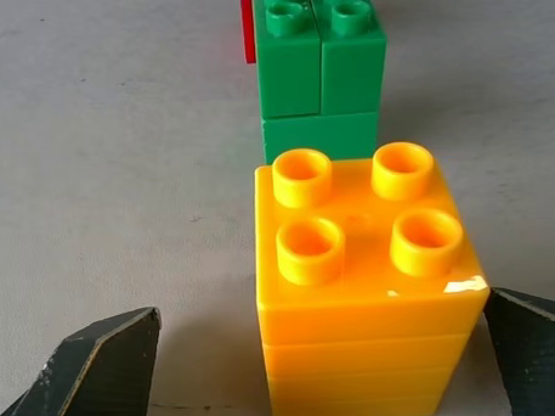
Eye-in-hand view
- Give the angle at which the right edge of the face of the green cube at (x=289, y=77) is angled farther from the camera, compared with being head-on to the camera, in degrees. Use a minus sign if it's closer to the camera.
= 5
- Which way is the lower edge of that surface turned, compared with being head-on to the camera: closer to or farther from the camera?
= Farther.
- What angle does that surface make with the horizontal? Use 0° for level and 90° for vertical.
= 90°.
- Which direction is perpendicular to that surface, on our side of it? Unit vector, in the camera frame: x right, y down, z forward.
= [0.06, 0.66, -0.75]
